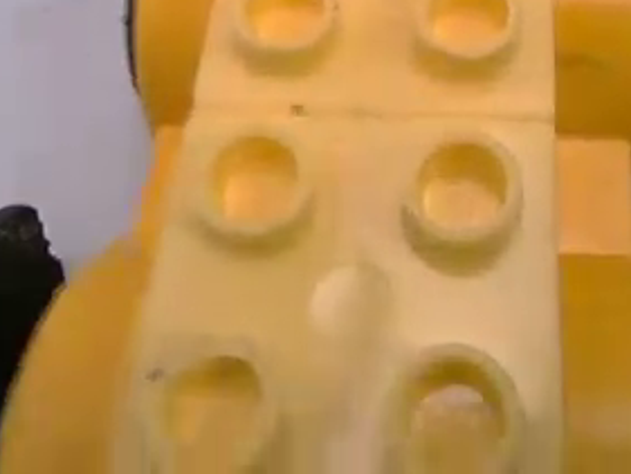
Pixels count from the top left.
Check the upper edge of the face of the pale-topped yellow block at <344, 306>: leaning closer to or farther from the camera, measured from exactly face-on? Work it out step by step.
Normal (right, down, forward): (-0.13, -0.32, -0.94)
Result: farther

